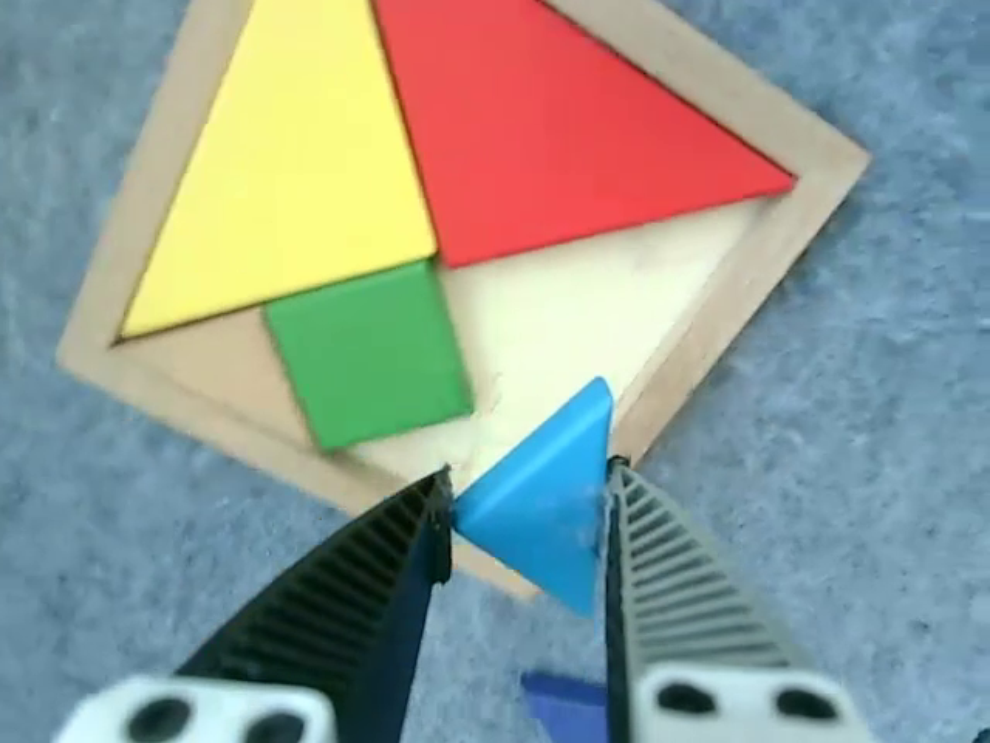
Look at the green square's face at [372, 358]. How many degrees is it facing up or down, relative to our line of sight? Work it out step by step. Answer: Normal (right, down, forward): x=-0.02, y=0.39, z=-0.92
Result: Down by 22°
